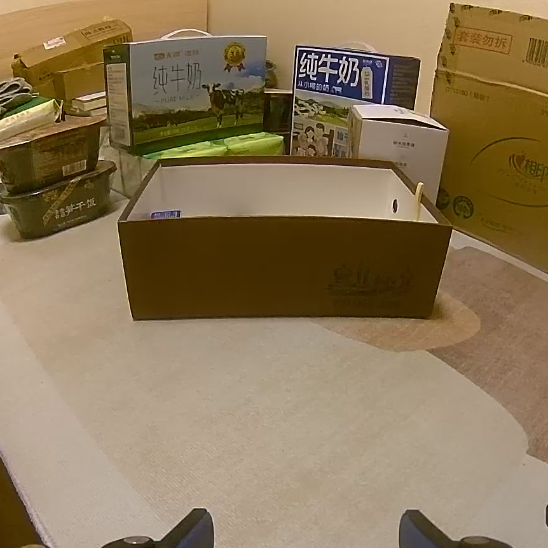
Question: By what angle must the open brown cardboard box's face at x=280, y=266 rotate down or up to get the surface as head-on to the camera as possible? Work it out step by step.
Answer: Normal (right, down, forward): x=0.05, y=0.49, z=-0.87
Result: turn it up by 29°

